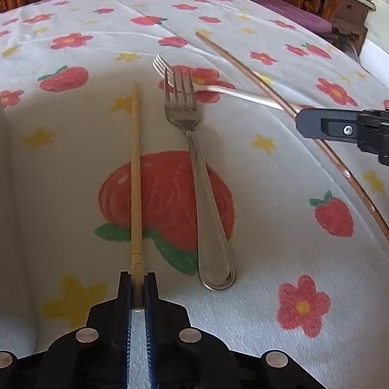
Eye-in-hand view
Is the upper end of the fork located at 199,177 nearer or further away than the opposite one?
Further away
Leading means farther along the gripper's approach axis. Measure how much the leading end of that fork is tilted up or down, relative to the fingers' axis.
42° up
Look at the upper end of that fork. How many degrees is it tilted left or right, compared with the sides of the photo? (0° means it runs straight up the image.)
13° left
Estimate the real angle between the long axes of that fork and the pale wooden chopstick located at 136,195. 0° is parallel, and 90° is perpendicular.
2°
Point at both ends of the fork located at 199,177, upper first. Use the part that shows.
169,68 and 221,289
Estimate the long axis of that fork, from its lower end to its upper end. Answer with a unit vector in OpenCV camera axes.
[-0.16, -0.80, 0.57]
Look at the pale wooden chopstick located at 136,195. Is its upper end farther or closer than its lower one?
Farther
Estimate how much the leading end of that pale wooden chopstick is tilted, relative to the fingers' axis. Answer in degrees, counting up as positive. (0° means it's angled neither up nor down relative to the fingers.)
41
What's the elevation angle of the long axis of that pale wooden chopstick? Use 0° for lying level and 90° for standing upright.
1°
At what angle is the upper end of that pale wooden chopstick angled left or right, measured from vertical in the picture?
1° left
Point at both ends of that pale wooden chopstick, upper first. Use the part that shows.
135,81 and 137,309
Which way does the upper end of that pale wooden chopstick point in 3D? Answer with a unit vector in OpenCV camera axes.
[-0.13, -0.79, 0.59]
